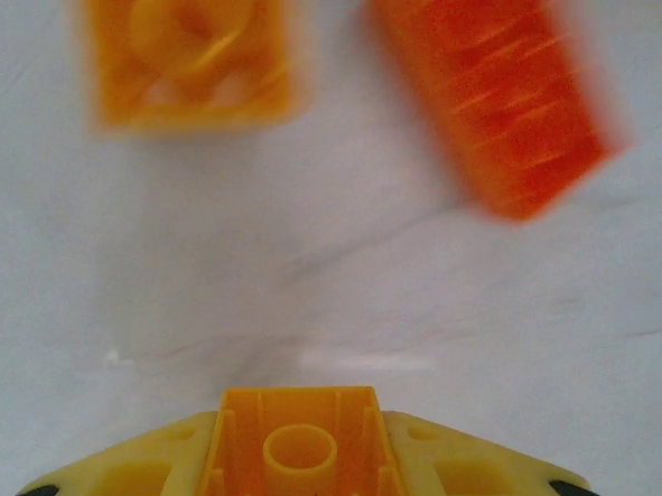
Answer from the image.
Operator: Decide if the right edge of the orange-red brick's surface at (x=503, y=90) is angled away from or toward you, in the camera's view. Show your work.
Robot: Normal (right, down, forward): [0.29, 0.19, -0.94]
Result: away
